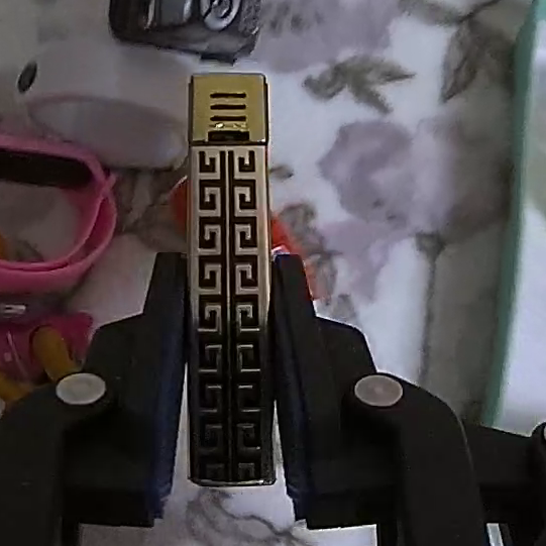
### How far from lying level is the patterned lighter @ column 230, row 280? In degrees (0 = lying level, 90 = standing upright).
3 degrees.

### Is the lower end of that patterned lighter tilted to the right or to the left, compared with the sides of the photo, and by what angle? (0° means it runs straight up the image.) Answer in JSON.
{"direction": "none", "degrees": 0}

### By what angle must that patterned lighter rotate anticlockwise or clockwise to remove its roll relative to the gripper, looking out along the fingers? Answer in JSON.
{"turn": "anticlockwise", "degrees": 1}

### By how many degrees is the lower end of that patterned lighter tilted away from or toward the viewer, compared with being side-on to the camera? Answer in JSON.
{"direction": "toward", "degrees": 10}

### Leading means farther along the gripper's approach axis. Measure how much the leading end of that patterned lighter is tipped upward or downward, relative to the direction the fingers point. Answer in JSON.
{"direction": "up", "degrees": 50}

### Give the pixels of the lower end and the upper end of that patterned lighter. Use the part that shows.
column 228, row 485 and column 231, row 73

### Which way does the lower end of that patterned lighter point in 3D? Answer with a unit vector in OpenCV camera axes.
(0.01, 0.98, -0.17)

